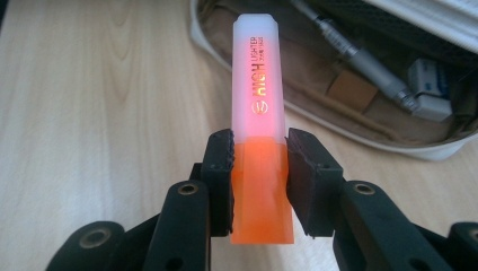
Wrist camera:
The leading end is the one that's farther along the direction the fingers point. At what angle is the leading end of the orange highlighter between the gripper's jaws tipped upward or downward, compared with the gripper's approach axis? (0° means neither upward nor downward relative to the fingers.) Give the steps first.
Ends: upper (253, 13); lower (264, 243)
Axis, lower to upper (right, down, forward): x=0.00, y=-0.89, z=0.46
Fingers: x=-0.01, y=-0.31, z=0.95
Result: Up by 44°.
